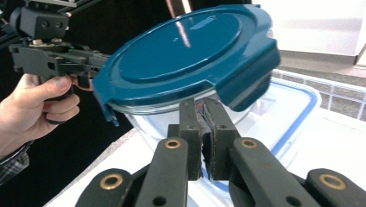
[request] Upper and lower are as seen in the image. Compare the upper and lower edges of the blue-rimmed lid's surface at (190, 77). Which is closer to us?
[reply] Lower.
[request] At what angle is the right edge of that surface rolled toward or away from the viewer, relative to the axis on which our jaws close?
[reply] 20° toward.
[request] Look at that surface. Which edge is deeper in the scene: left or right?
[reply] Left.
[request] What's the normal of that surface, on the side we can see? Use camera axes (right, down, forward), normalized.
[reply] [-0.34, -0.69, -0.65]
